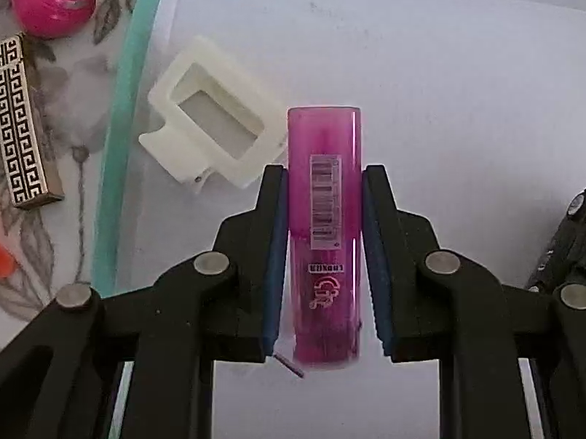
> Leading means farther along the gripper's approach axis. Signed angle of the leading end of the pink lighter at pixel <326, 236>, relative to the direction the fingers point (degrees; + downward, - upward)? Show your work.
Ends: upper <324, 107>; lower <327, 364>
Axis, lower to upper (right, down, forward): (-0.02, -0.97, -0.25)
Fingers: (0.04, -0.58, 0.82)
Result: -69
